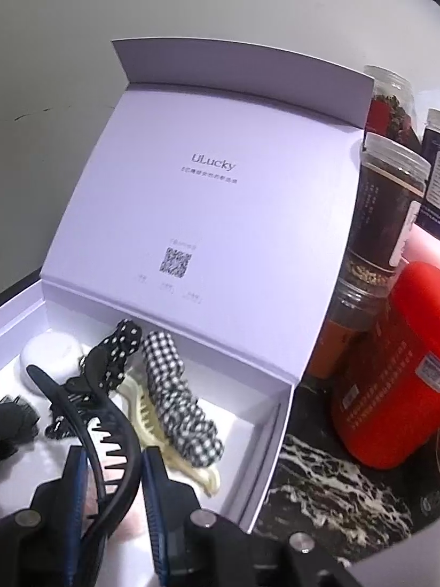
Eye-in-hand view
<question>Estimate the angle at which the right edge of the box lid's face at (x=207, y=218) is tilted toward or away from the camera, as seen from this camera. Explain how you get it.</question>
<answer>Normal (right, down, forward): x=-0.10, y=-0.19, z=-0.98
Result: toward by 9 deg</answer>
